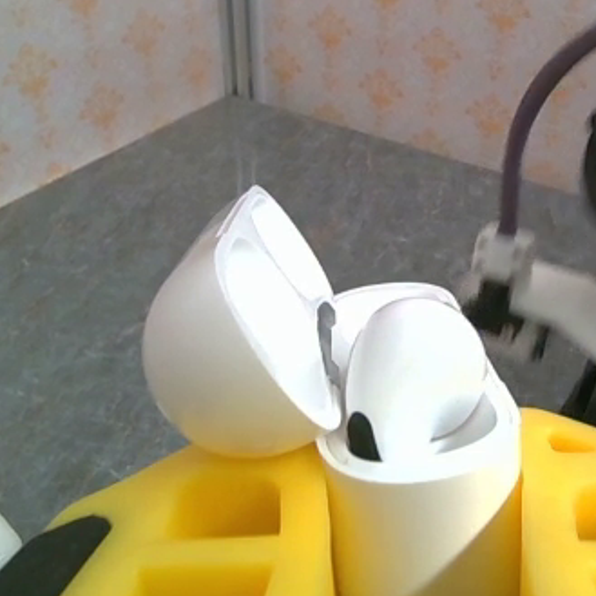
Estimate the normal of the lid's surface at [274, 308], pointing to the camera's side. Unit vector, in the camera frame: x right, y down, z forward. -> (0.82, -0.52, -0.24)
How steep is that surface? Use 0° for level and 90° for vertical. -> 58°.
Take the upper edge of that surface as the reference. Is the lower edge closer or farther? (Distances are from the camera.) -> Closer.
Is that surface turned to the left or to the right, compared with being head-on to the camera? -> Right.
